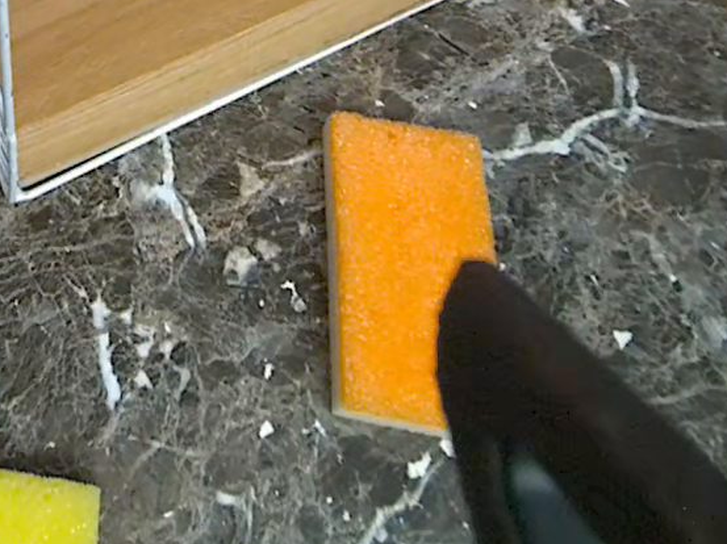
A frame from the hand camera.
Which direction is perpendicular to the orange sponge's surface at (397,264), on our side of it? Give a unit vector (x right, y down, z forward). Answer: x=0.27, y=-0.26, z=-0.93
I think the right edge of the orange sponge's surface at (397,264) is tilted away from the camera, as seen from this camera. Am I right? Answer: yep
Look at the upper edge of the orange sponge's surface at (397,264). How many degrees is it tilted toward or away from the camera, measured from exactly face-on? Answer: away by 16 deg
